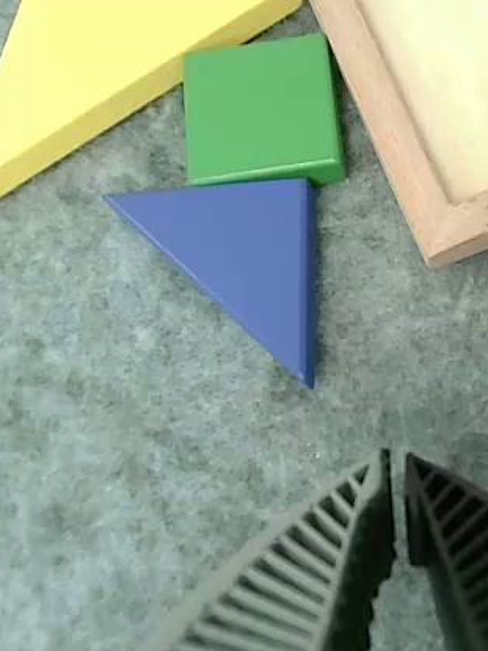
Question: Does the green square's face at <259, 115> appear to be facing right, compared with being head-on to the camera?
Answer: no

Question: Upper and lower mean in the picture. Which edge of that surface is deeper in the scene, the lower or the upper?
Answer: upper

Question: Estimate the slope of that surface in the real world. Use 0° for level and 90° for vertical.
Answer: 2°

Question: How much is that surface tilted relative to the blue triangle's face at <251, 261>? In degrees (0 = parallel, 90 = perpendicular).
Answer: 2°

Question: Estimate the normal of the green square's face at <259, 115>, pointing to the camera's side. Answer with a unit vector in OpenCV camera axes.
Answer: x=-0.36, y=-0.31, z=-0.88

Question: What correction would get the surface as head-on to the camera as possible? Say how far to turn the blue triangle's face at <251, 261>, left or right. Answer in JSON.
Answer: {"turn": "right", "degrees": 22}

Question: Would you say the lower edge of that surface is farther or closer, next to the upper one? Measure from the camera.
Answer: closer

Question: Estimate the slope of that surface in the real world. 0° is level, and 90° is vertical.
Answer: 1°

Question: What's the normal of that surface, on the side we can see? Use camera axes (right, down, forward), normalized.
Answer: x=-0.36, y=-0.27, z=-0.89

